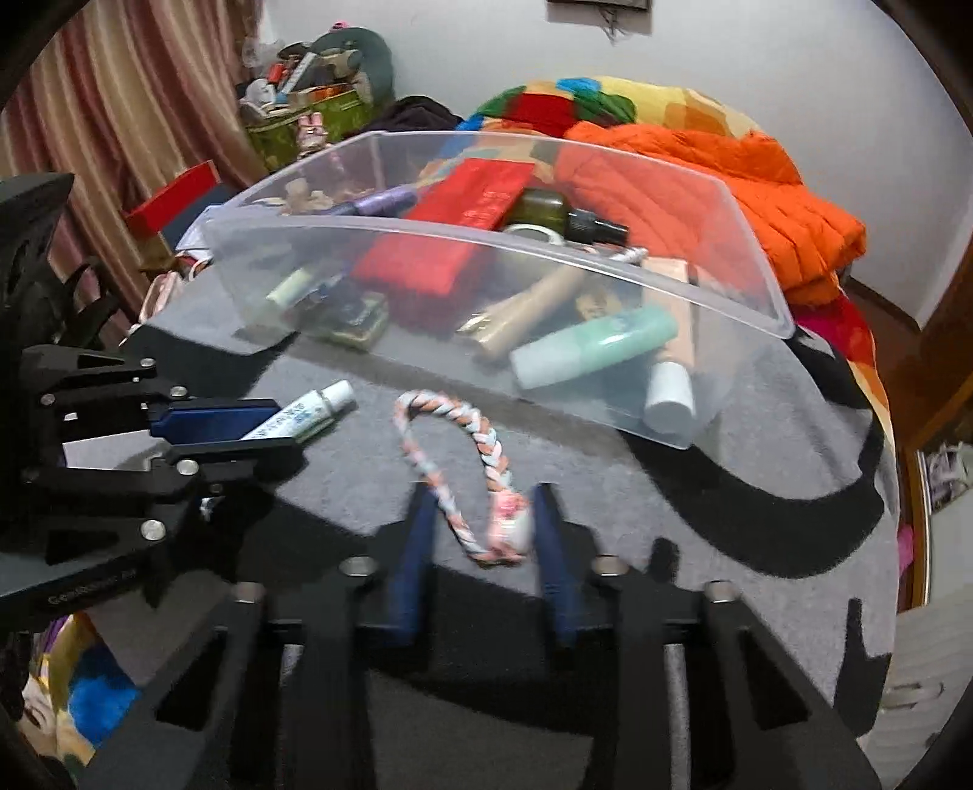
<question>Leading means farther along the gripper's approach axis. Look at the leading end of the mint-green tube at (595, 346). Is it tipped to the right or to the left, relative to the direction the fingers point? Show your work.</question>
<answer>Ends: left (514, 372); right (676, 321)
Axis, right to left (right, down, forward): [-0.66, 0.19, 0.73]
Fingers: [-0.02, -0.23, 0.97]
Result: left</answer>
